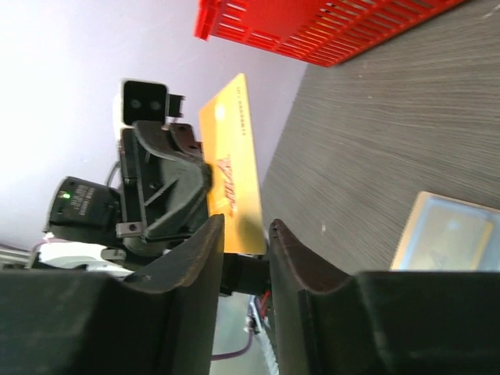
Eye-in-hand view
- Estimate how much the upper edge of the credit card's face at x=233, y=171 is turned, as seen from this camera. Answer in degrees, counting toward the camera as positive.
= 2
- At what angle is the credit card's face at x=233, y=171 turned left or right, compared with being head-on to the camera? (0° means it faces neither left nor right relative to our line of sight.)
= 61° left
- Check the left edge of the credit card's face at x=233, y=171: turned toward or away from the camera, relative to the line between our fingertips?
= away
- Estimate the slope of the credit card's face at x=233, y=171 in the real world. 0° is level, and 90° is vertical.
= 23°
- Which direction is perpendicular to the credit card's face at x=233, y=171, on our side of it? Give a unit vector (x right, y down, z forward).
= [-0.85, 0.04, -0.52]
